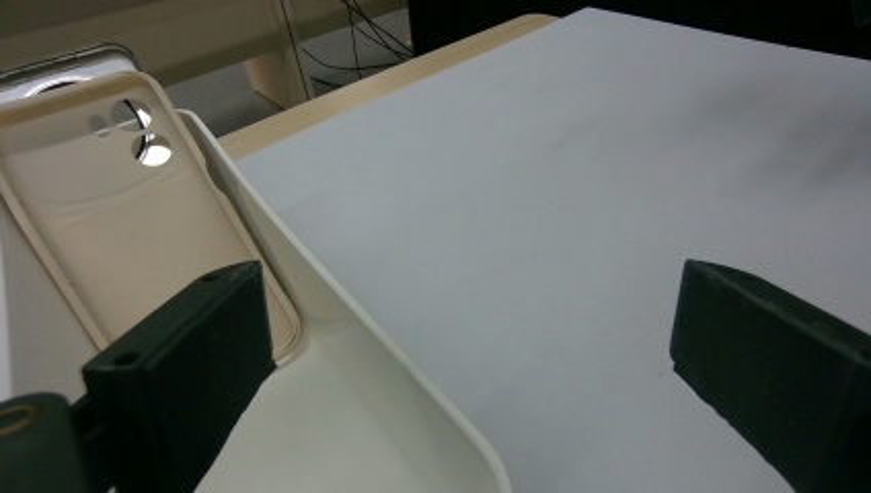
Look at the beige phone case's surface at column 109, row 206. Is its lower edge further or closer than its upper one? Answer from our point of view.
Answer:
Closer.
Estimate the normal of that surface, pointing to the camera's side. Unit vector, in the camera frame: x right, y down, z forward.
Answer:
[0.34, -0.21, -0.92]
